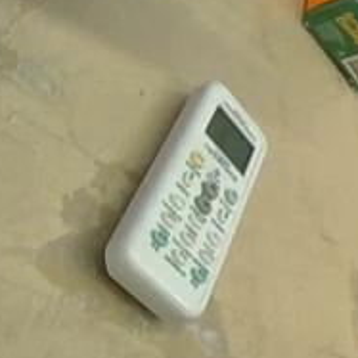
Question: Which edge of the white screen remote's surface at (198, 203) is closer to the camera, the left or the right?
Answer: Left

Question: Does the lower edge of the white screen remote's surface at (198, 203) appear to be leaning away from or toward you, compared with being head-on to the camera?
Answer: Toward

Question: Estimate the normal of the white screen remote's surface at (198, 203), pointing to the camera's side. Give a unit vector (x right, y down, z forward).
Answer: [0.73, -0.31, -0.61]

